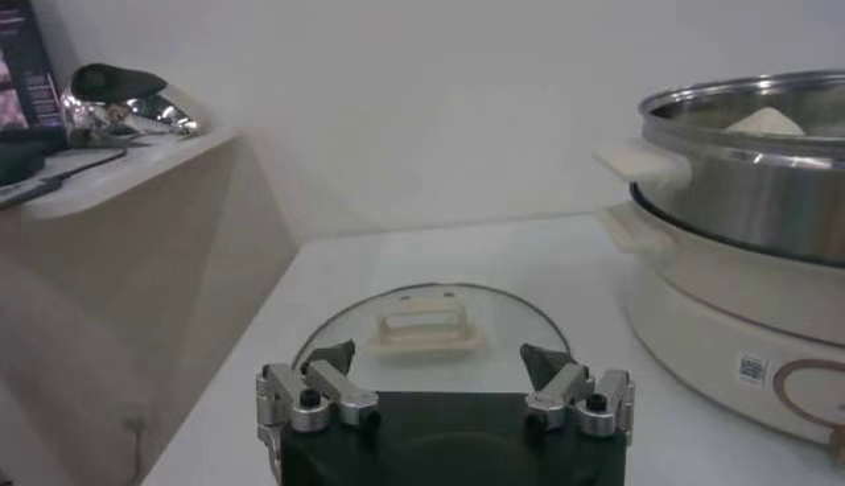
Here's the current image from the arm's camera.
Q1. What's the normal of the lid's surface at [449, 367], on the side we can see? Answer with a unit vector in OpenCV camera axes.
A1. (-0.13, -0.86, -0.48)

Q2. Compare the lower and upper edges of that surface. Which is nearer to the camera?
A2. lower

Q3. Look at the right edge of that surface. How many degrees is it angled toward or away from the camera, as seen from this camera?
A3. 8 deg toward

